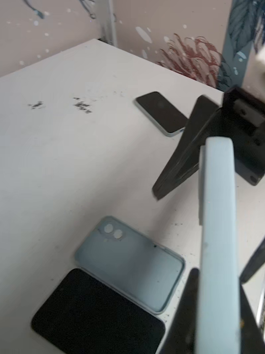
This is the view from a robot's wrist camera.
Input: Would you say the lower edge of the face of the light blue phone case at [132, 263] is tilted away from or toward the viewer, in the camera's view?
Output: toward
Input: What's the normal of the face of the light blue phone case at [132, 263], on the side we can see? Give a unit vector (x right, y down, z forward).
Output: (-0.06, -0.61, -0.79)
